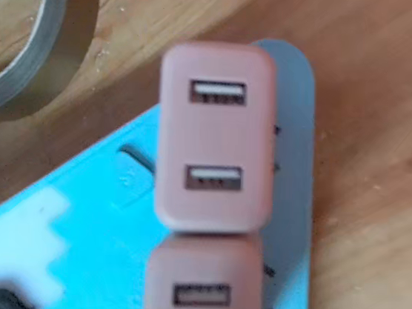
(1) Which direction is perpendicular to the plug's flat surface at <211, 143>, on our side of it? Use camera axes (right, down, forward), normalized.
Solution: x=-0.06, y=-0.08, z=-1.00
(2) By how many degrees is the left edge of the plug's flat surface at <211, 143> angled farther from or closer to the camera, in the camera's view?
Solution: 3° farther from the camera
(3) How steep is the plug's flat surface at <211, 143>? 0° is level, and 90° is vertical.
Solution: 23°
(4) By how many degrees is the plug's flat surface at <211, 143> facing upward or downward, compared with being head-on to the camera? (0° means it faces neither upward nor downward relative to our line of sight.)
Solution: 6° upward
